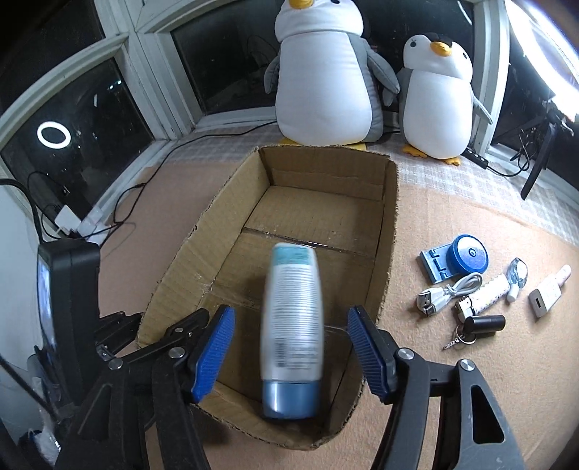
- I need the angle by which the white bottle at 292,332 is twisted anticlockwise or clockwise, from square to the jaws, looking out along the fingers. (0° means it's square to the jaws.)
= clockwise by 2°
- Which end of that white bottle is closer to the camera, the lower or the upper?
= lower
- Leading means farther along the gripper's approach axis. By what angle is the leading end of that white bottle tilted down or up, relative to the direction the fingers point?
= up by 46°
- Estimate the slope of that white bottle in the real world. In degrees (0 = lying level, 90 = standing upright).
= 4°
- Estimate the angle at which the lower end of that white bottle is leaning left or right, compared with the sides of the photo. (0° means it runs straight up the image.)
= left by 1°
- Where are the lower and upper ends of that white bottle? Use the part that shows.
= 290,419 and 294,243
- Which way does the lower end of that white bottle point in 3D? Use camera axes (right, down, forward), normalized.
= (-0.03, 0.84, -0.55)
